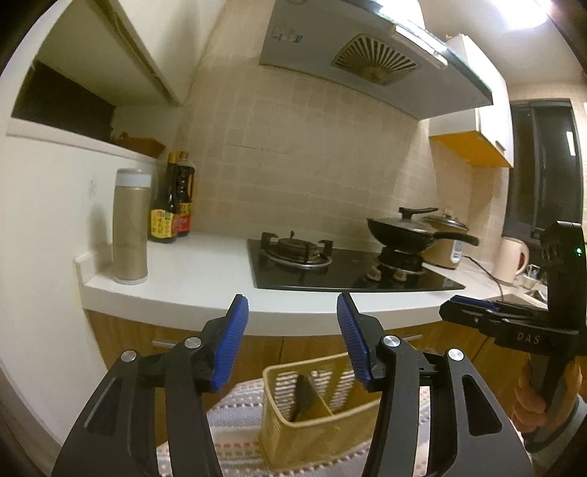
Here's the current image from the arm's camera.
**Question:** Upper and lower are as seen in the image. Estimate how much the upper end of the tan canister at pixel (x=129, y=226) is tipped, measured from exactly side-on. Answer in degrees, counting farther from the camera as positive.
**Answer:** -10

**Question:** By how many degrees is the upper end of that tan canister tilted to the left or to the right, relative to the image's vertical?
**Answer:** To the right by 2 deg.

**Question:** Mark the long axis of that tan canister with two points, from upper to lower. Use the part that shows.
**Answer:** (x=135, y=168) and (x=130, y=284)

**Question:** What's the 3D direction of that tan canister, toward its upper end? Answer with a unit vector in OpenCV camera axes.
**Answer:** x=0.16, y=-0.97, z=-0.15

